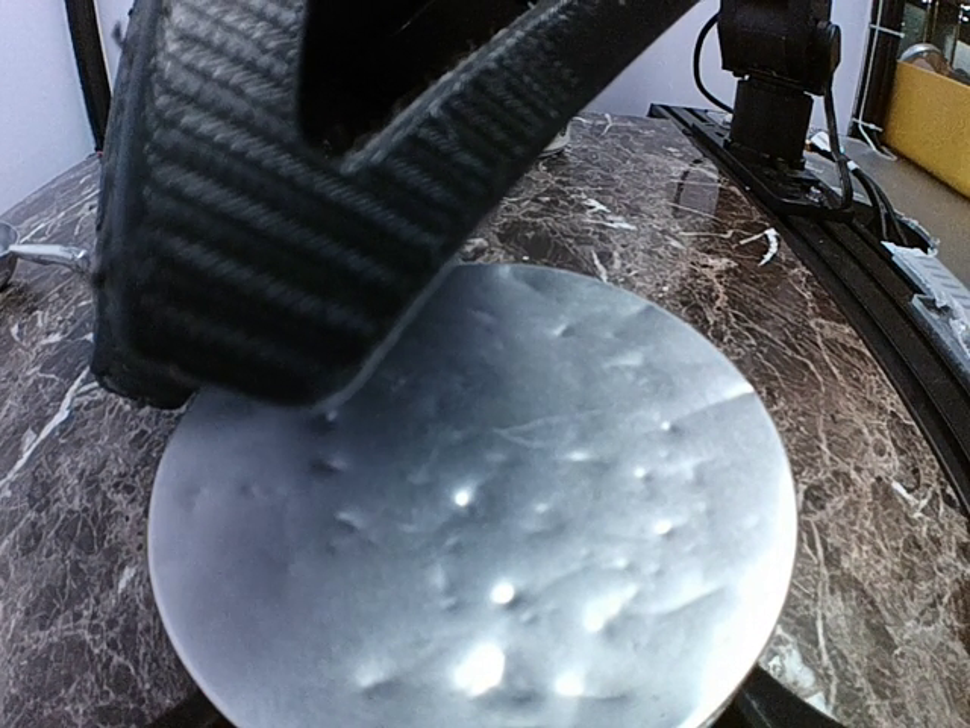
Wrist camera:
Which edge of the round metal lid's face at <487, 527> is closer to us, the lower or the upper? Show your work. Normal (right, down, forward): (-0.02, -0.73, -0.69)
Result: the lower edge
